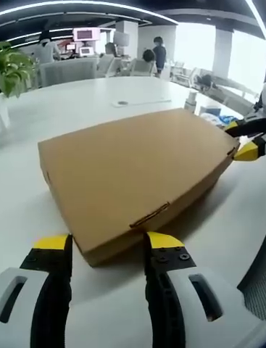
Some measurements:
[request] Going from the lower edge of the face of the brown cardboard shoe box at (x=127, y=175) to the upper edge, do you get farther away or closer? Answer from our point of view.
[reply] Farther away.
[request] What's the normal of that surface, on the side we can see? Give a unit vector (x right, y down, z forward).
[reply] (0.11, -0.69, -0.72)
